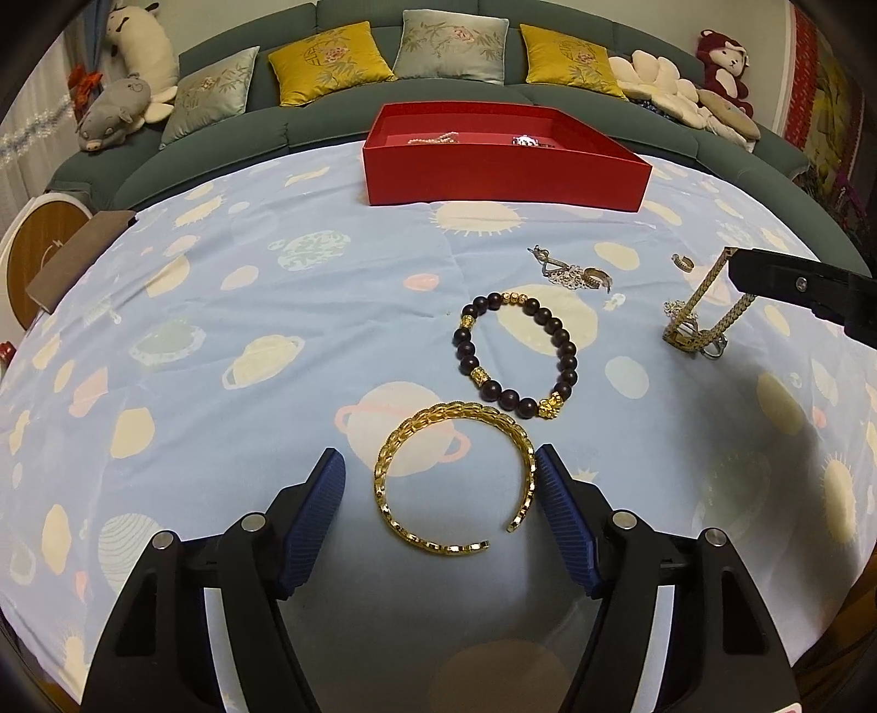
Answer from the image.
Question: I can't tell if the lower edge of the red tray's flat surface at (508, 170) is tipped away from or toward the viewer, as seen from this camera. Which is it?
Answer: Away from the viewer.

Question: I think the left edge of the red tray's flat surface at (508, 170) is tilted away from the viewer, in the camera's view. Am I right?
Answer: Nope.

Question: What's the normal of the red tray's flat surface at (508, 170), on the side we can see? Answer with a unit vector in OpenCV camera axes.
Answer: [0.07, 0.79, -0.60]

